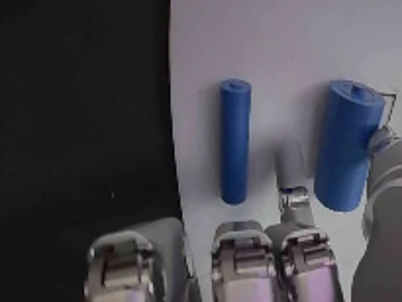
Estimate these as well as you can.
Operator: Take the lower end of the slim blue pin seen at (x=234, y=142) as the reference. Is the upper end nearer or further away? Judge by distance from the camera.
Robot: Nearer.
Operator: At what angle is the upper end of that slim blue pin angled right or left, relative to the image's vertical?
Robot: 1° right.
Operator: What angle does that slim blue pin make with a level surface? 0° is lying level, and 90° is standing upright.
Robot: 2°.
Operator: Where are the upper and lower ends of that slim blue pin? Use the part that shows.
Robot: (x=236, y=79) and (x=235, y=205)
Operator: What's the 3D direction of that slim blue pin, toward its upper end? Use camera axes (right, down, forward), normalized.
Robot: x=-0.06, y=-0.86, z=-0.51
